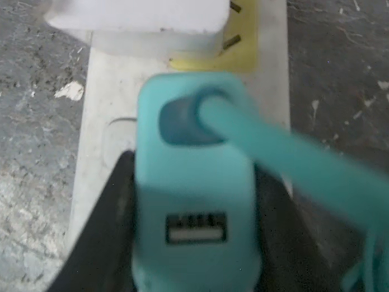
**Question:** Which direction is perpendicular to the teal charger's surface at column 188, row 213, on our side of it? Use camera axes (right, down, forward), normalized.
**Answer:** (-0.05, 0.14, -0.99)

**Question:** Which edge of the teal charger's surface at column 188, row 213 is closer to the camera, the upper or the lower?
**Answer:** Upper.

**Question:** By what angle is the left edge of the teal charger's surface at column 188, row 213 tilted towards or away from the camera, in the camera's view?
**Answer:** Away by 3 degrees.

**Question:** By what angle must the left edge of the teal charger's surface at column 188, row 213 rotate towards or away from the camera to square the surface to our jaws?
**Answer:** Turn it towards the camera by 2 degrees.

